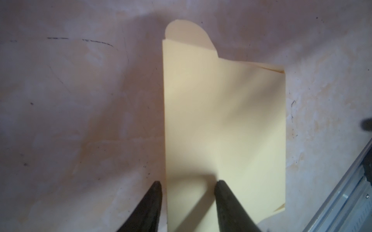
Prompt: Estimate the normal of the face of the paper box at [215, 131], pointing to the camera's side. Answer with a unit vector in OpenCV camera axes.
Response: (0.44, 0.03, -0.90)

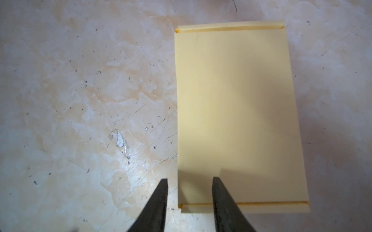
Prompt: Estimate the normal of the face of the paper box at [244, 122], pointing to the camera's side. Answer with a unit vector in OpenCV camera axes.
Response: (-0.03, -0.12, -0.99)

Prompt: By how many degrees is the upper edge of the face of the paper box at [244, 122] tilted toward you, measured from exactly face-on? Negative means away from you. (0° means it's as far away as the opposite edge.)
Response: -5

